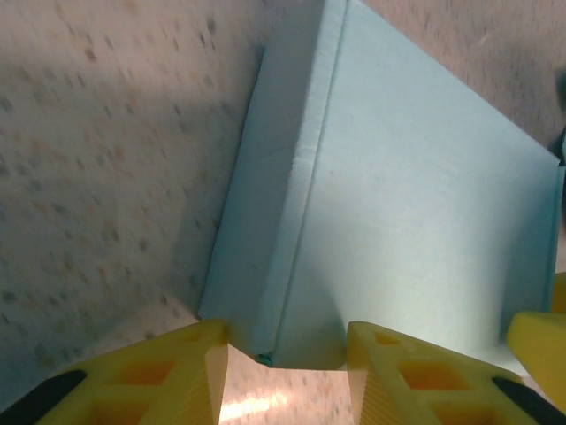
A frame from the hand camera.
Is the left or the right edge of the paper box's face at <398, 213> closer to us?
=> Left
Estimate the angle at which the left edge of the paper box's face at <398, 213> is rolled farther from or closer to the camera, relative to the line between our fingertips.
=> Closer by 33°
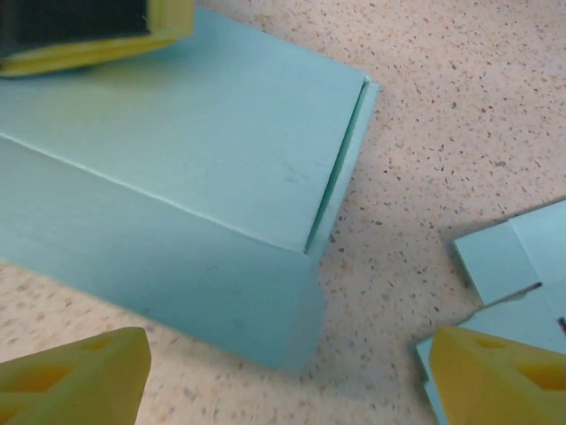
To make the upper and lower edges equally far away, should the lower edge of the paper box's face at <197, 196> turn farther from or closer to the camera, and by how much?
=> Turn it farther from the camera by 23°
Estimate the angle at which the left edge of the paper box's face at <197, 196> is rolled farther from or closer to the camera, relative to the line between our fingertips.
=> Closer by 10°
